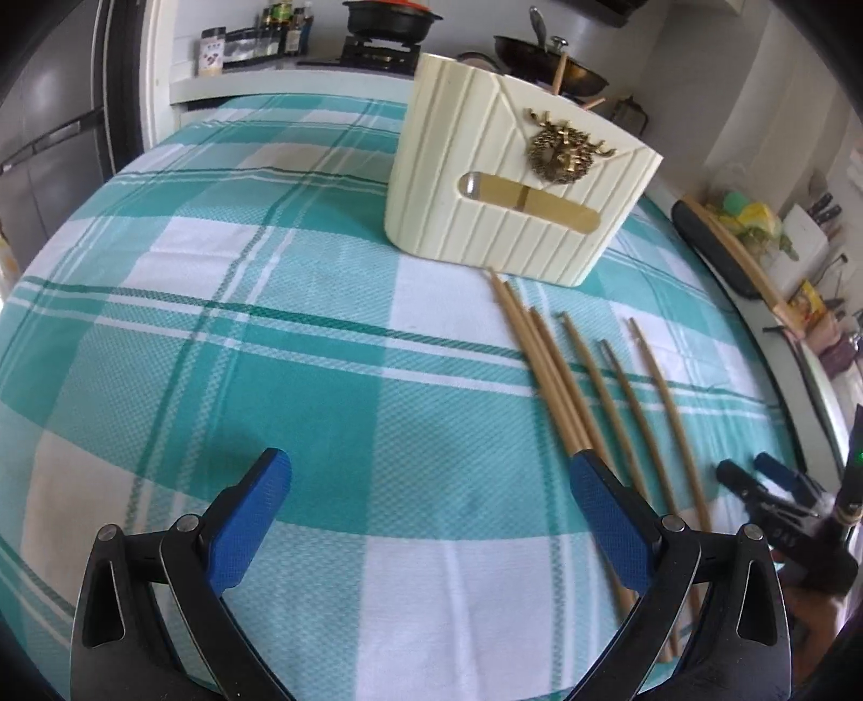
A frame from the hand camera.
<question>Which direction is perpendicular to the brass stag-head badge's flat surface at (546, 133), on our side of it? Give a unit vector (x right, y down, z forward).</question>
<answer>(0.03, 0.79, -0.61)</answer>
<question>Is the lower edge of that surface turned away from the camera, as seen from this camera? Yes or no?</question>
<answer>yes</answer>
